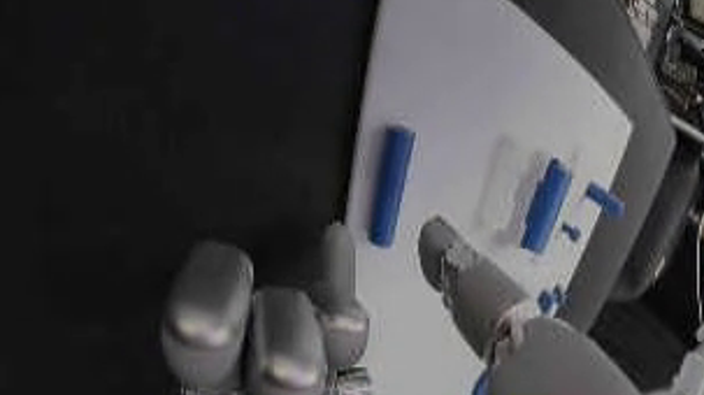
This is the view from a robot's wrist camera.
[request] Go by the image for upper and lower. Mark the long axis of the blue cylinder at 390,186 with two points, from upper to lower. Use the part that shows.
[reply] 401,126 and 379,246
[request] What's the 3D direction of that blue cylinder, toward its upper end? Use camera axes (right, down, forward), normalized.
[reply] (0.15, -0.93, -0.32)
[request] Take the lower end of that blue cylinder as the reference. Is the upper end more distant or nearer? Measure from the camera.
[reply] nearer
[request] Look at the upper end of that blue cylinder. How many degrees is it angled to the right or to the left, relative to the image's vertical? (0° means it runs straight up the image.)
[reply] to the right by 10 degrees
